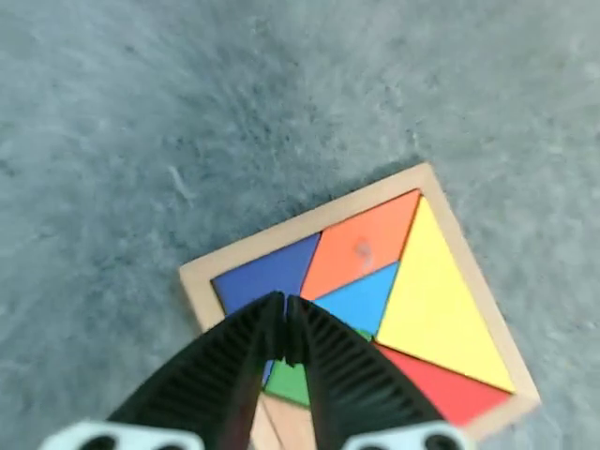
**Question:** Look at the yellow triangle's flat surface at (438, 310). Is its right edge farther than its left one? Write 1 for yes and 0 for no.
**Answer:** 1

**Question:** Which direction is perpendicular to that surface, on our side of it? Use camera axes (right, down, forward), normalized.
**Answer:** x=0.17, y=-0.14, z=-0.98

